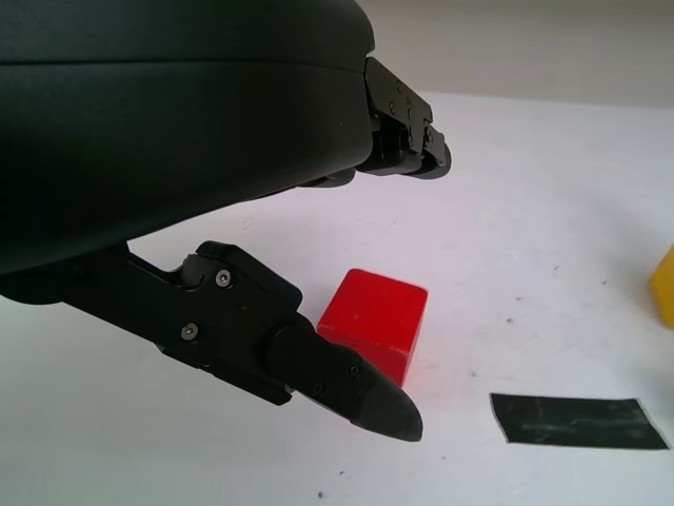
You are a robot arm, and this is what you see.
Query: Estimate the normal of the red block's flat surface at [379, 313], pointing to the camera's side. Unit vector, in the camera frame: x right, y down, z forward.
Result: x=0.02, y=-0.74, z=-0.67
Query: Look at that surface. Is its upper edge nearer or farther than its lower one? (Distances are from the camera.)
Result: farther
